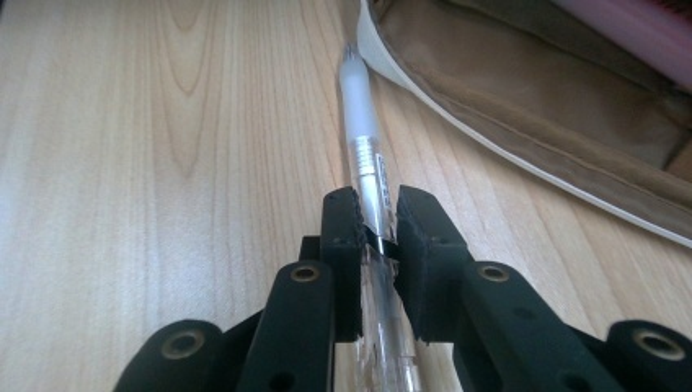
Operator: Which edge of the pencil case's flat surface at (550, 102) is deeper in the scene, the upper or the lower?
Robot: the upper edge
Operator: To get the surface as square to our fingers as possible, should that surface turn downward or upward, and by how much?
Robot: turn it downward by 40 degrees
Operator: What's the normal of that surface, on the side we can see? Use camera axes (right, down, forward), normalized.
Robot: [-0.10, -0.37, -0.92]
